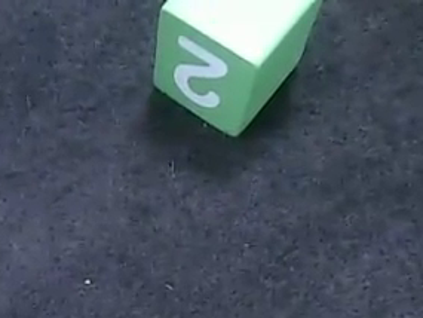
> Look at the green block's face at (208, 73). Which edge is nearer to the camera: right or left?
Right
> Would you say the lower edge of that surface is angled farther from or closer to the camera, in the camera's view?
Farther
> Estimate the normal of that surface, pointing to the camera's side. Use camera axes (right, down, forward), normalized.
(-0.53, 0.66, -0.52)
